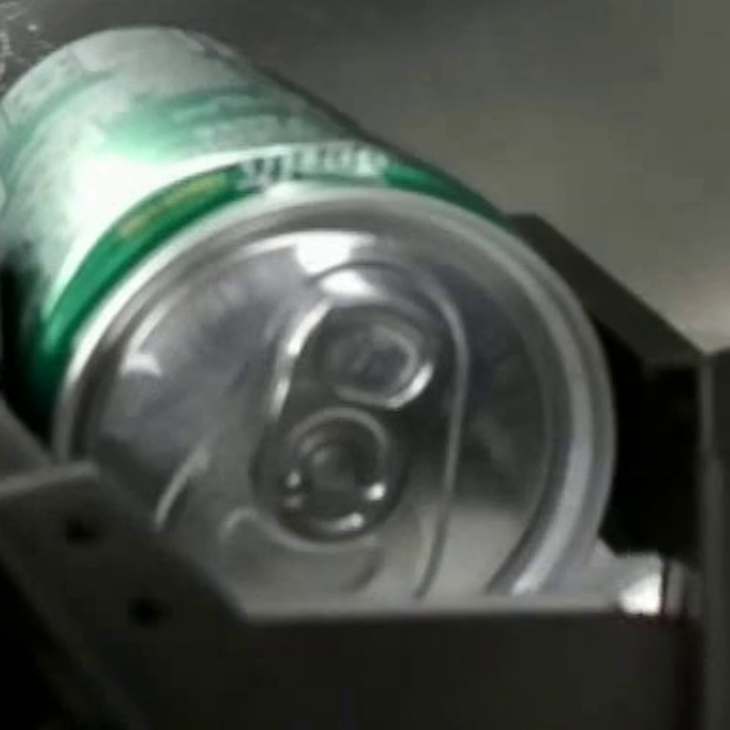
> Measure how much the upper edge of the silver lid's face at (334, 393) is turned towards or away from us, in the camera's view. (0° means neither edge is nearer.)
22° towards
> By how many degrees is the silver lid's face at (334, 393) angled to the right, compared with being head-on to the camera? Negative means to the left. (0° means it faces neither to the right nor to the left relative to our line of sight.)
16
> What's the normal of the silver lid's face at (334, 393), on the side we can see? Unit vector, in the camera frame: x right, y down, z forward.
[0.28, 0.34, -0.90]
